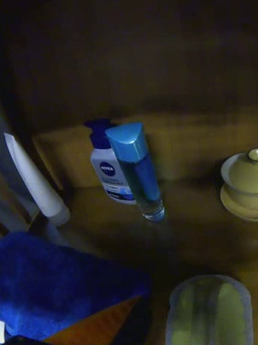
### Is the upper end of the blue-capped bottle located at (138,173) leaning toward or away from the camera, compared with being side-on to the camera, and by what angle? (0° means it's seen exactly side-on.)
Toward the camera by 39 degrees

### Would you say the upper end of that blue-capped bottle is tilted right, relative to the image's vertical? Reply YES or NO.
NO

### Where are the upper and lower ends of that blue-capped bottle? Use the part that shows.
(123,124) and (156,221)

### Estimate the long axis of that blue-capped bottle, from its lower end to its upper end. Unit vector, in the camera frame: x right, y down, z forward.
(-0.26, -0.77, -0.58)

